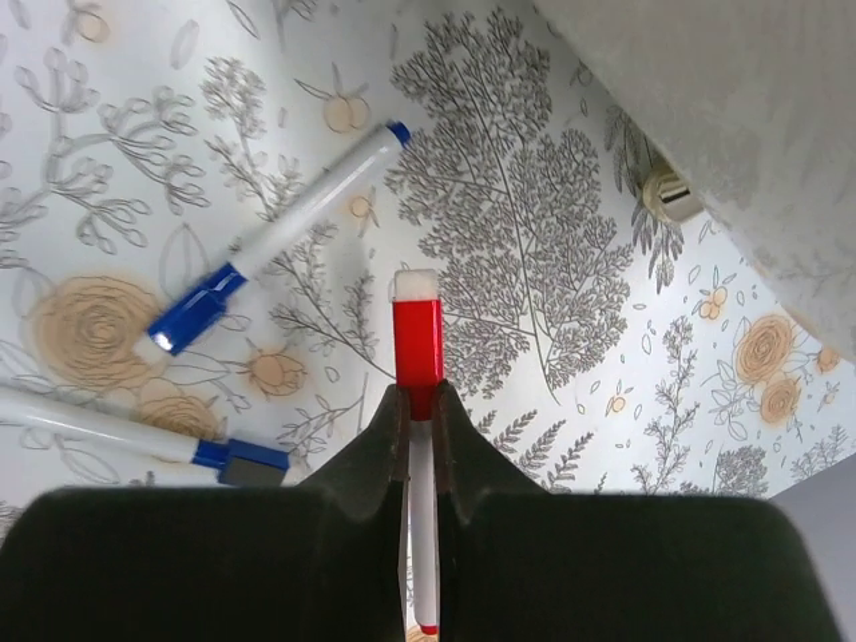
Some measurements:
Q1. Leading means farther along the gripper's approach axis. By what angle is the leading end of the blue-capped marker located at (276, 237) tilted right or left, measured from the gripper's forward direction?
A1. 48 deg right.

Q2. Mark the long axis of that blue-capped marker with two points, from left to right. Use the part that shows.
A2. (142, 357) and (404, 125)

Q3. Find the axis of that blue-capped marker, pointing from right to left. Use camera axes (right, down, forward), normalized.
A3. [-0.71, 0.69, -0.16]

